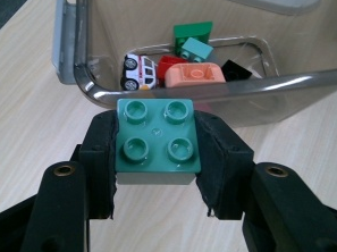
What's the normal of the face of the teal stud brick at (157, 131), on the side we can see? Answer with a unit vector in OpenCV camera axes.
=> [0.13, -0.52, -0.84]
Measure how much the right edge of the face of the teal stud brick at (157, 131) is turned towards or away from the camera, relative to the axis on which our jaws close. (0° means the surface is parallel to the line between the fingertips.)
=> 1° away from the camera
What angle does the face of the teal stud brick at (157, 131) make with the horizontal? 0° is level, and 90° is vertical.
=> 13°
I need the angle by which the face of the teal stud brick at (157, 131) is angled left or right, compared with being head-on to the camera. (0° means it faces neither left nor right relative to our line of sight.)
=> 6° right
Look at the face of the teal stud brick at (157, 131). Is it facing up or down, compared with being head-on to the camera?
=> Up
